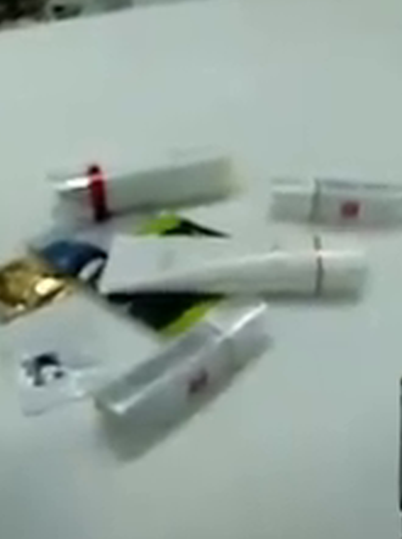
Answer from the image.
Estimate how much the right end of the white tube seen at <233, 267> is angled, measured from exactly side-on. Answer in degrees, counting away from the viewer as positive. -4
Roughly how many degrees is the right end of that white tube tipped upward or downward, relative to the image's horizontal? 2° down
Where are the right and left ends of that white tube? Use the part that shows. <364, 270> and <102, 259>
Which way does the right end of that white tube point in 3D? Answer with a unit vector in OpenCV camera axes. (0.99, 0.06, -0.13)
